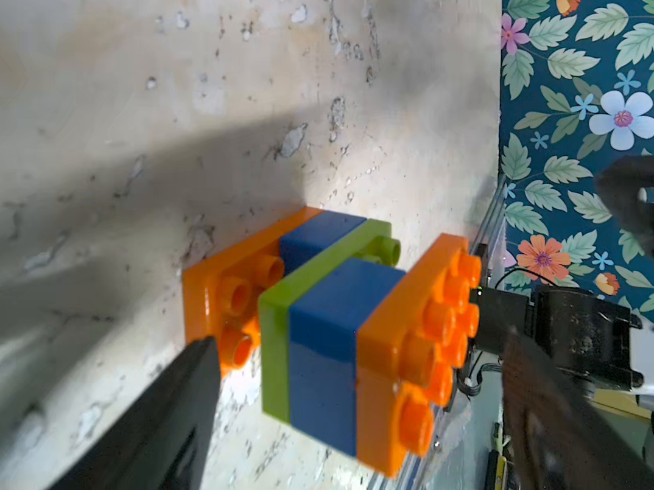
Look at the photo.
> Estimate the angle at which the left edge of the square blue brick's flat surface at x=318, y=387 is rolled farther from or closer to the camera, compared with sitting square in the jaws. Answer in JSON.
{"direction": "farther", "degrees": 28}
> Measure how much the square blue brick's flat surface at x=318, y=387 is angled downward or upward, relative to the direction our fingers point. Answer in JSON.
{"direction": "up", "degrees": 19}
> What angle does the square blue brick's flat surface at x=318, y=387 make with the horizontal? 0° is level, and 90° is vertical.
89°
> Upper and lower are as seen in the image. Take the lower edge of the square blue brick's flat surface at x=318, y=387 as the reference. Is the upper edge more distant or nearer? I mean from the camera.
nearer
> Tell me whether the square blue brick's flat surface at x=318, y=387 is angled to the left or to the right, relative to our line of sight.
left
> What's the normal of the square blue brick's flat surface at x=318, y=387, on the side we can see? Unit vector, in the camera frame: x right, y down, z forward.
(-0.54, 0.34, -0.77)
